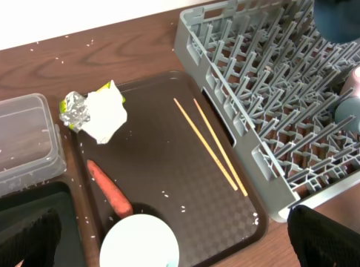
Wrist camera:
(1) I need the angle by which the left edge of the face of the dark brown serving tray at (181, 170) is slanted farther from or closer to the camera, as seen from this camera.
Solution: Closer to the camera by 8°.
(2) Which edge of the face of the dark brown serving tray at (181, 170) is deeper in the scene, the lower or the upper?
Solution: The upper edge.
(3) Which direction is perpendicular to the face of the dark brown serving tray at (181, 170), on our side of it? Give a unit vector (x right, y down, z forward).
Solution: (0.12, -0.44, -0.89)
